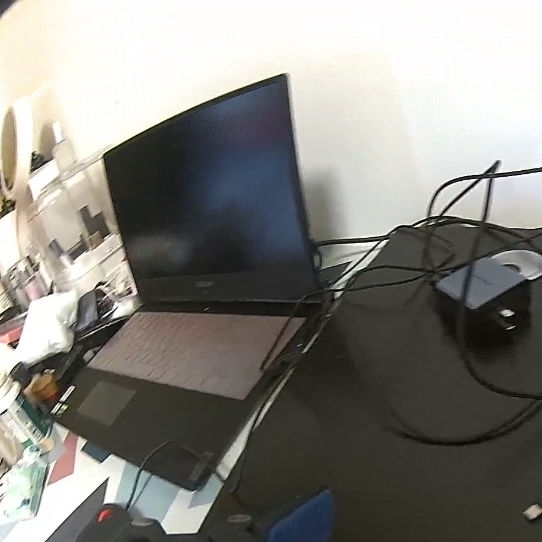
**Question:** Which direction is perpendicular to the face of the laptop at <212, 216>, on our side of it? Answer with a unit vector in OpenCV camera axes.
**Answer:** [-0.61, 0.37, -0.70]

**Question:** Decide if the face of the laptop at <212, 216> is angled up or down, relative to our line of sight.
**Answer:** Down.

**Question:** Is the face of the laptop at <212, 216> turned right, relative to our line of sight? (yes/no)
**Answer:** No.

